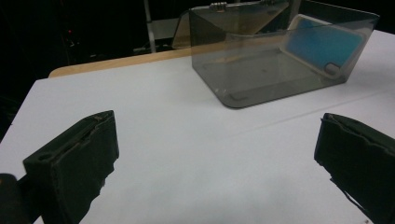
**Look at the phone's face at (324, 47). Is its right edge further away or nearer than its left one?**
further away

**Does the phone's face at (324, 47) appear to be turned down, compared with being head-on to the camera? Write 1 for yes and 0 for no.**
1

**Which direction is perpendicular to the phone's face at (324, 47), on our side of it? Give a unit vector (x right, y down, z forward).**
(0.35, 0.58, -0.74)

